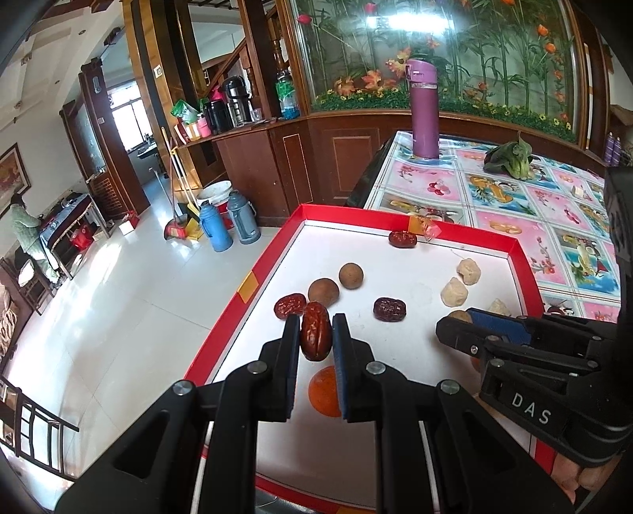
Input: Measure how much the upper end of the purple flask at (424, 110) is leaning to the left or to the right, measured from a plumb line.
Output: 5° left
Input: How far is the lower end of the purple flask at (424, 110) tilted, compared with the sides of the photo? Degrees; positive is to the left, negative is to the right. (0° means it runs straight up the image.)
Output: -3
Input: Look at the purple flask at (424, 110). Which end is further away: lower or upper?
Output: lower
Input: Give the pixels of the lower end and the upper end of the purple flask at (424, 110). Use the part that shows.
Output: (425, 163) and (420, 58)
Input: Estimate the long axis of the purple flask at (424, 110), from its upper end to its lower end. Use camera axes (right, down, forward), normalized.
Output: [0.17, 0.74, 0.65]
